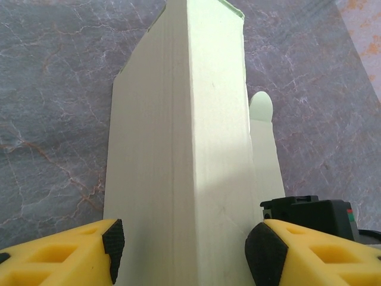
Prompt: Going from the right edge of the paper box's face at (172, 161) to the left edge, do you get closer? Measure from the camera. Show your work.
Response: Normal (right, down, forward): (-0.80, -0.15, -0.58)
Result: No

